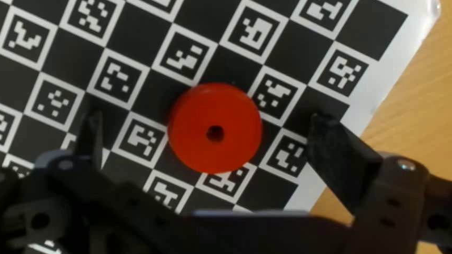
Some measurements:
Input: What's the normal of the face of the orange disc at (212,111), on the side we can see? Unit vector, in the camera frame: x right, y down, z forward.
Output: x=0.20, y=0.35, z=-0.91
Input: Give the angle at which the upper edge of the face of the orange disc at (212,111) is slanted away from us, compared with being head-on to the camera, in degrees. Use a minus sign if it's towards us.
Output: -19
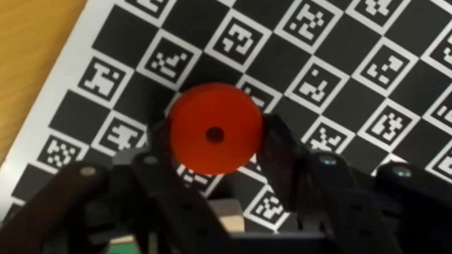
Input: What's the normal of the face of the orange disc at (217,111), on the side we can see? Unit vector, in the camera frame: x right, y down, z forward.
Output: x=0.24, y=0.40, z=-0.89
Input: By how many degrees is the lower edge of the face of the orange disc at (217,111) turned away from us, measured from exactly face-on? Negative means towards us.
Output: 22
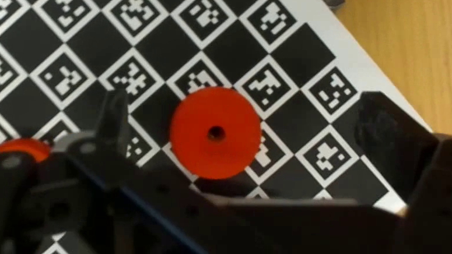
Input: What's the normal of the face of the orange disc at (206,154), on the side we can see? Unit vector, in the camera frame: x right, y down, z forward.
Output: x=0.17, y=0.21, z=-0.96
